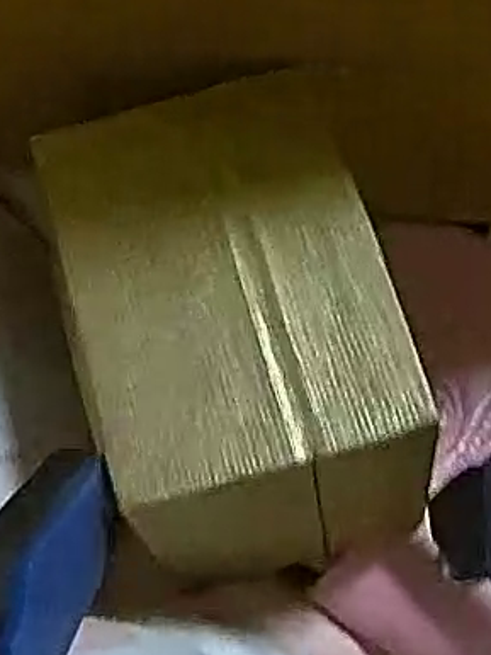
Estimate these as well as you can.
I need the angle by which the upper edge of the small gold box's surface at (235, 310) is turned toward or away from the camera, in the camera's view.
Away by 29 degrees
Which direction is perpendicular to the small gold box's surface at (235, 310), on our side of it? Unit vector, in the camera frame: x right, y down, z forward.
x=-0.07, y=-0.48, z=-0.88
